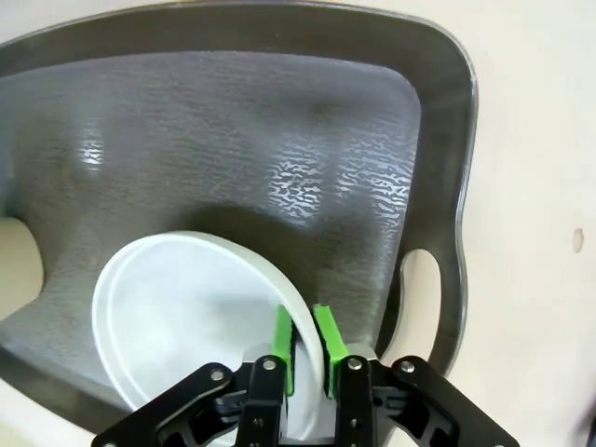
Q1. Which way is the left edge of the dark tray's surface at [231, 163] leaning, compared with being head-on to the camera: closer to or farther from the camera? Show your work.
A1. Normal (right, down, forward): x=-0.11, y=0.21, z=-0.97
Result: Farther from the camera.

